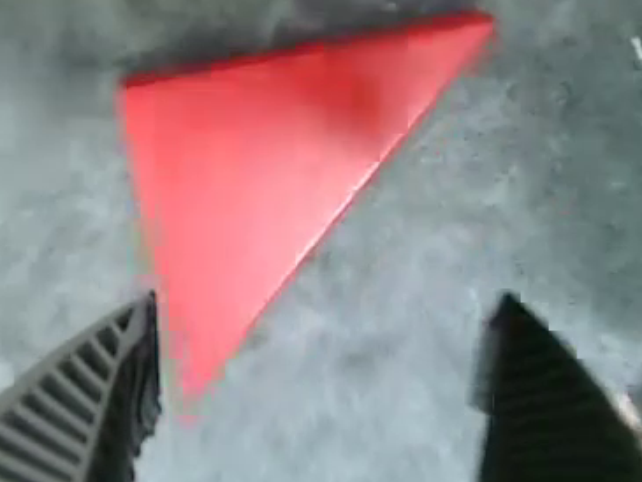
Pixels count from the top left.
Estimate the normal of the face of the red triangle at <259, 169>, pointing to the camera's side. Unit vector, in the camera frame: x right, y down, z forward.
(0.10, 0.44, -0.89)

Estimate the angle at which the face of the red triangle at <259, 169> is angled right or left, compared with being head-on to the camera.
Right by 2 deg.

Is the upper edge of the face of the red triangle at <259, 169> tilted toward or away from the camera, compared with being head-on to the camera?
Toward the camera.

